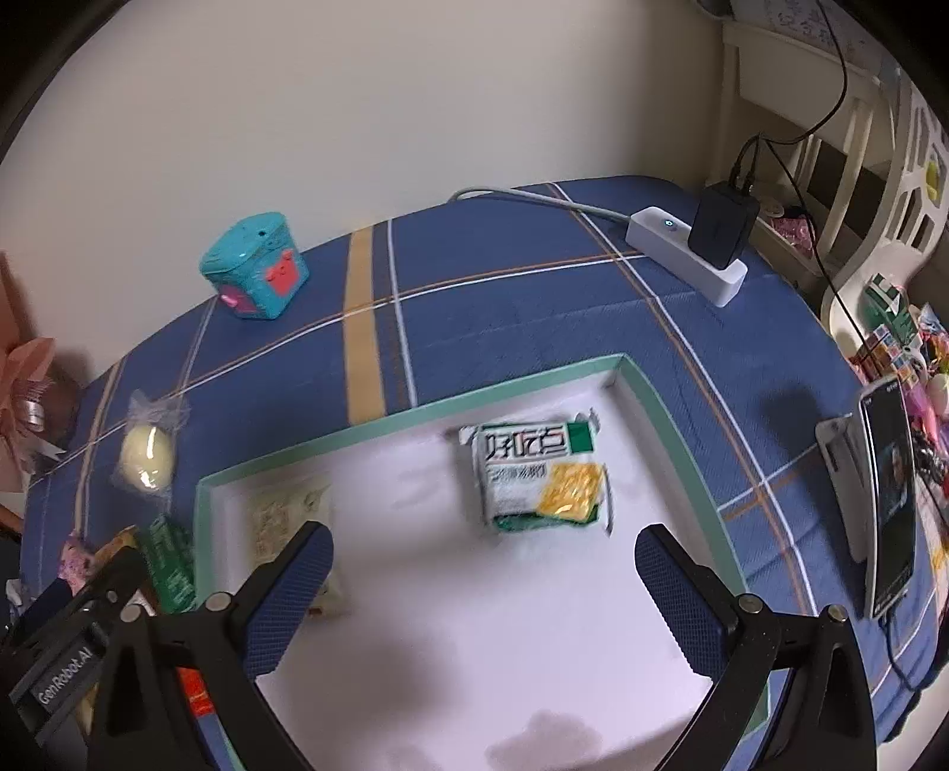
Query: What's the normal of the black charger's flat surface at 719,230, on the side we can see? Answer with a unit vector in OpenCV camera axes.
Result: x=-0.75, y=0.58, z=-0.33
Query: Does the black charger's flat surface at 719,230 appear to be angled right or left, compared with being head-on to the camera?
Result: left
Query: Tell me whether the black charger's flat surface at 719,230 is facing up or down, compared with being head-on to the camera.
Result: down
